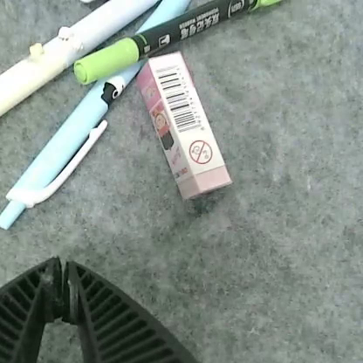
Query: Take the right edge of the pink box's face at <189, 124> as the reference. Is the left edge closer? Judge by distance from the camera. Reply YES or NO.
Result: YES
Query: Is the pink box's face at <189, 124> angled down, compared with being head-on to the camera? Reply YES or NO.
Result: NO
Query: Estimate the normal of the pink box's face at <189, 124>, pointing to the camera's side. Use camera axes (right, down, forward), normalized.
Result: [0.34, -0.21, -0.92]
